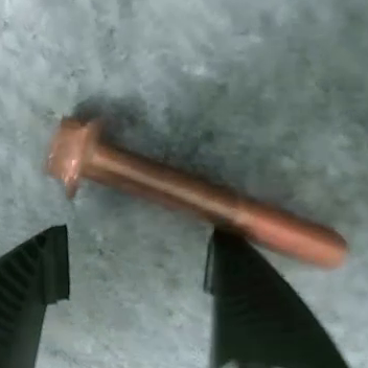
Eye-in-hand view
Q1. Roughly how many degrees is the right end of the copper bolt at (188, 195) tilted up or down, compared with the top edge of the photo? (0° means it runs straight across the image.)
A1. Down by 21 degrees

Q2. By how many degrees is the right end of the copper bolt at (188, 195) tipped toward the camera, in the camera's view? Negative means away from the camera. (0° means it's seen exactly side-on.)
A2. -18

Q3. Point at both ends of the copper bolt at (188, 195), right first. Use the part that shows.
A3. (347, 254) and (50, 143)

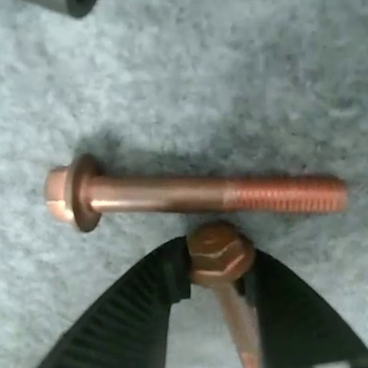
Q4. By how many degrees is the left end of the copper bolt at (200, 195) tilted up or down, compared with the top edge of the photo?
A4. 0 degrees

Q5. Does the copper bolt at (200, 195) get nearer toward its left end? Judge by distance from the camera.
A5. Nope

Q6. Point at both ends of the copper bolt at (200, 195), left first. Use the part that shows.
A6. (45, 196) and (347, 194)

